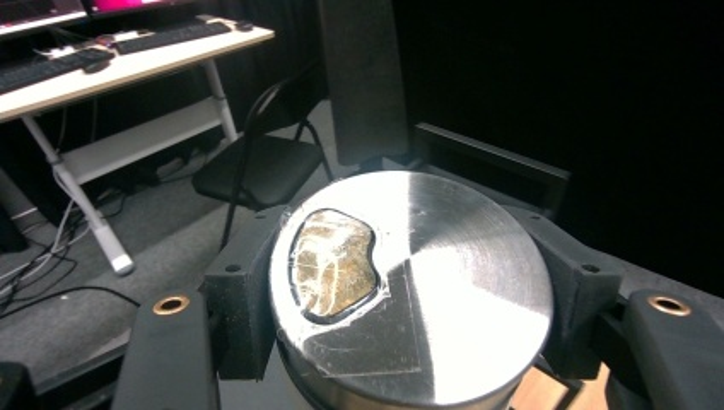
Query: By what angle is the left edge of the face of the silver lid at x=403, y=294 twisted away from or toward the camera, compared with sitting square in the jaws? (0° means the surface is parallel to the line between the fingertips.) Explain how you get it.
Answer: Normal (right, down, forward): x=0.01, y=-0.66, z=-0.76
Line between the fingertips: x=1.00, y=0.00, z=0.00
Result: Toward the camera by 1 degree.
